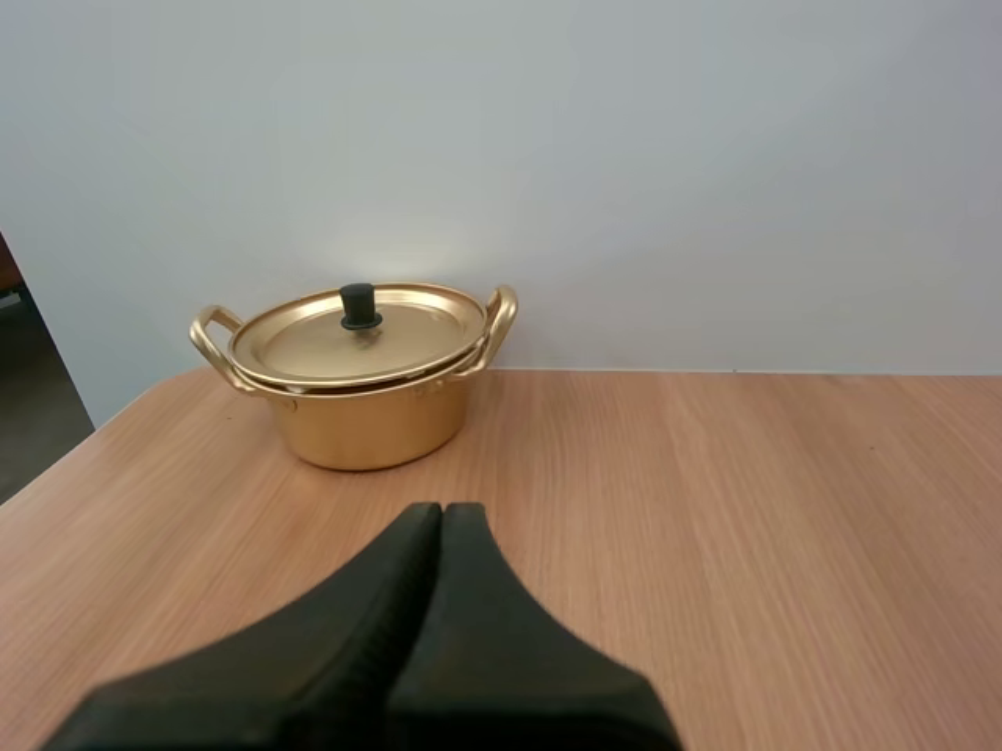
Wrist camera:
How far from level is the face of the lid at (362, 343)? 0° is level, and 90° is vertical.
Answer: 1°.
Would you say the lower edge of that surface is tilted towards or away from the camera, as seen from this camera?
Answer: Towards the camera.
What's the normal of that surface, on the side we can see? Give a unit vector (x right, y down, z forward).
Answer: [-0.06, -0.89, -0.45]
